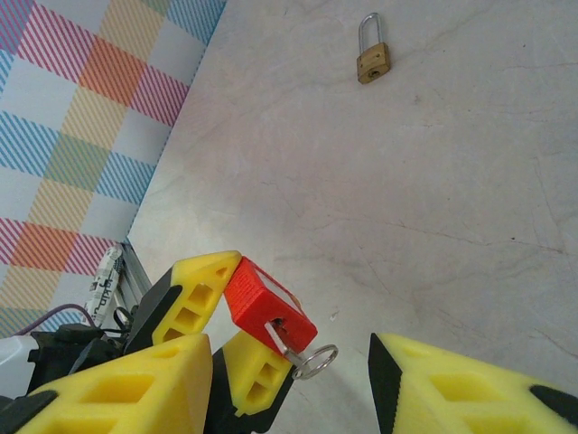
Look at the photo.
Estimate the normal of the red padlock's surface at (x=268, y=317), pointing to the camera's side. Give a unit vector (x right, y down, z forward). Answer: (0.31, 0.25, -0.92)
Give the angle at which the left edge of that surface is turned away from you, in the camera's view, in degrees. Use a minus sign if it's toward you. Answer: -18
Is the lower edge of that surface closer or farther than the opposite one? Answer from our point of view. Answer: farther
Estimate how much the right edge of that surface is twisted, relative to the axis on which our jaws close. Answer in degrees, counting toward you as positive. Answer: -18
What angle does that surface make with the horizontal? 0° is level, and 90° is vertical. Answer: 72°
